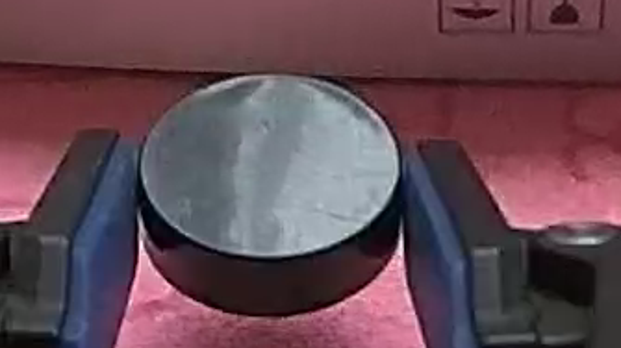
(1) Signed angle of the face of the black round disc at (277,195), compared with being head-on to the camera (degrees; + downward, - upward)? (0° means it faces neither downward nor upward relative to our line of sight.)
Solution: -39
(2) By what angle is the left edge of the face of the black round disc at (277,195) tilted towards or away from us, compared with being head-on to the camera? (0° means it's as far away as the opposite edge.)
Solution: 1° towards
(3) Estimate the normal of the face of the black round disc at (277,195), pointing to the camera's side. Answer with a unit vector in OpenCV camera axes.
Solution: (0.03, -0.64, -0.77)
